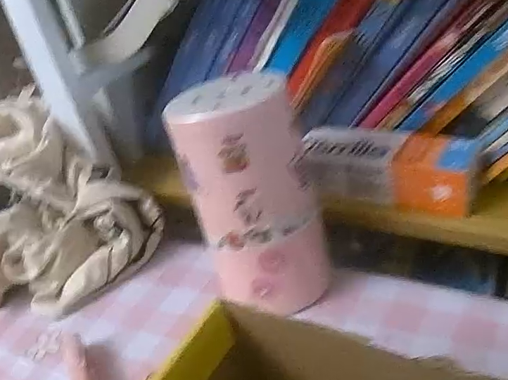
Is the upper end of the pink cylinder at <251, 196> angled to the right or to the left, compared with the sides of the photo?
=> to the left
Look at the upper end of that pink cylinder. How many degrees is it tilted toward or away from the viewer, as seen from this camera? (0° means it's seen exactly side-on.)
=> toward the viewer by 28 degrees
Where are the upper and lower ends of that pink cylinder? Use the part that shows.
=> <211, 80> and <290, 314>
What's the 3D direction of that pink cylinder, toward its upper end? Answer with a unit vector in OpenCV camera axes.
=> (-0.28, -0.86, -0.43)
